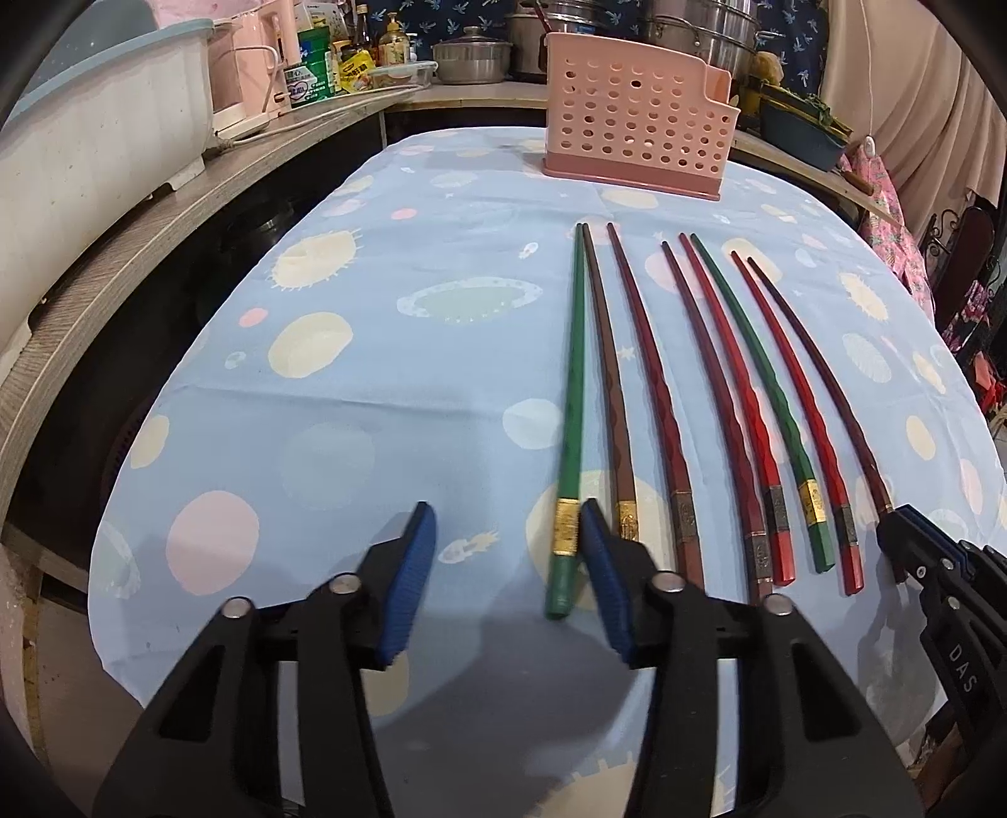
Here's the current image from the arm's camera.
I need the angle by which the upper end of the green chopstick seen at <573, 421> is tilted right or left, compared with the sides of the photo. right by 3°
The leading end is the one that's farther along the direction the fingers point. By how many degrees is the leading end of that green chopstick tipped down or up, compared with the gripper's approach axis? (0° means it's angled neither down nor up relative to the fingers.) up by 38°
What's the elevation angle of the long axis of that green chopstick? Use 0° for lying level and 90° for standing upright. 0°
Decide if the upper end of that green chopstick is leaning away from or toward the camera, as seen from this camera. away
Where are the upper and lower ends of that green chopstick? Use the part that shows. <578, 223> and <556, 618>
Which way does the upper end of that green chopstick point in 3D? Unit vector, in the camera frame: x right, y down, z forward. (0.15, -0.80, 0.58)
